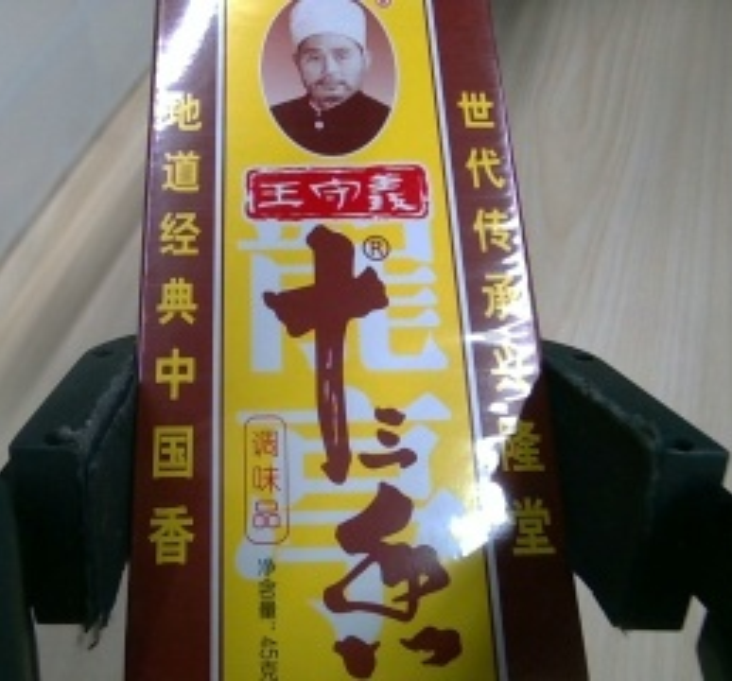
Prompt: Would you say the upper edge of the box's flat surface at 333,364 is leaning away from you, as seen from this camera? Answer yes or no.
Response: Yes.

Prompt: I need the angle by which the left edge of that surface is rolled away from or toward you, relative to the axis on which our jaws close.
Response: 0°.

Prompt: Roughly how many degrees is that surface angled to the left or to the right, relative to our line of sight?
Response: Right by 5°.

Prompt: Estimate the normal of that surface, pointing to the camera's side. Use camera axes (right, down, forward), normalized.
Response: (0.13, -0.27, -0.95)

